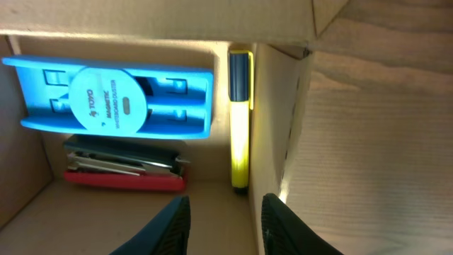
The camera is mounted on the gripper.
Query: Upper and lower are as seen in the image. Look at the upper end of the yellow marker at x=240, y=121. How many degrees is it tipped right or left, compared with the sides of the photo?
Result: 1° right
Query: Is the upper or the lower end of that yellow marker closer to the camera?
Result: Upper
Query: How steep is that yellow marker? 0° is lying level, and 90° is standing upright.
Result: 0°
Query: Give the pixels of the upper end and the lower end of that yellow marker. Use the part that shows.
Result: x=241, y=50 and x=239, y=192
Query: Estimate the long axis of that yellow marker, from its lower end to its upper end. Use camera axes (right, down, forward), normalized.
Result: (-0.01, -0.91, -0.40)
